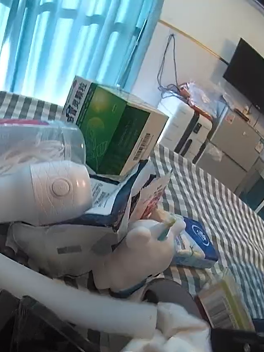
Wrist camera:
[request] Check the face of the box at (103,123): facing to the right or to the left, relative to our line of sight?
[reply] Left.
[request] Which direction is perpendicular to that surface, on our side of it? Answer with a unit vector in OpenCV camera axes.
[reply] [-0.63, -0.01, -0.78]
